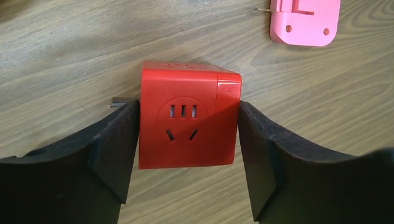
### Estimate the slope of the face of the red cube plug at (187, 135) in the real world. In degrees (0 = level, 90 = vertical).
2°

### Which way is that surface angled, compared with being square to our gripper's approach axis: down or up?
up

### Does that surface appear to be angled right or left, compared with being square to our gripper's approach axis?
right

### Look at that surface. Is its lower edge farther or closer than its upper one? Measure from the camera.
farther

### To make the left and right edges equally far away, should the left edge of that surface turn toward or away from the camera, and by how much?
turn it away from the camera by 11°

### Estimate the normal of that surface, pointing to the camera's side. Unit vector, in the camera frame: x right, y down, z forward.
[0.21, 0.31, -0.93]

